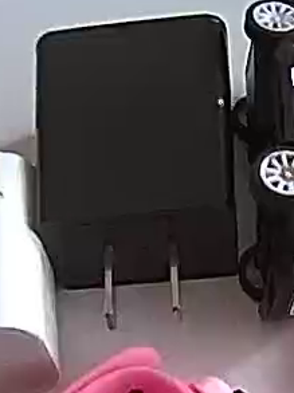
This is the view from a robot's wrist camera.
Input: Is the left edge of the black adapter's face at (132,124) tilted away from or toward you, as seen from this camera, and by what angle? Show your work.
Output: Normal (right, down, forward): x=-0.12, y=-0.52, z=-0.84
Result: 10° away
